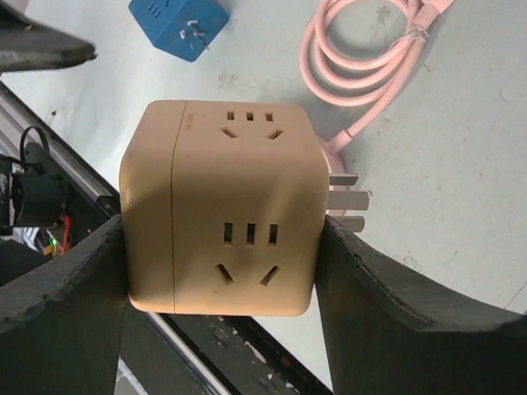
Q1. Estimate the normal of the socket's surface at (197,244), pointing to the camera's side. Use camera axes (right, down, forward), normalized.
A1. (0.07, 0.46, -0.89)

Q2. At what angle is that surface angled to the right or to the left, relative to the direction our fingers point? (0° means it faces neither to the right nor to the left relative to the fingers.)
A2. 0 deg

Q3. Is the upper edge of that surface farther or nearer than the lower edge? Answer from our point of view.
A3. Nearer

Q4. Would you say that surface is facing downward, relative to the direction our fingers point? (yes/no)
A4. No

